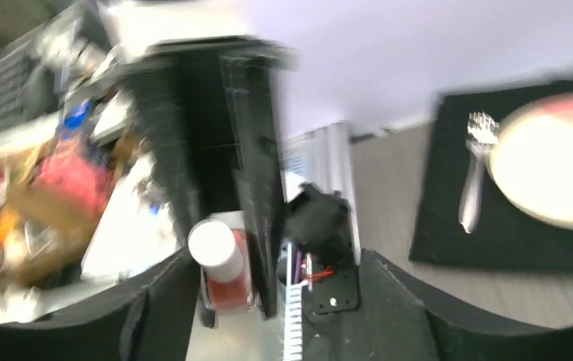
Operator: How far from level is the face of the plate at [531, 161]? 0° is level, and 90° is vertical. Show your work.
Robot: Normal (right, down, forward): (-0.43, -0.61, -0.67)
Up: (-0.48, -0.61, -0.64)
Result: 3 degrees
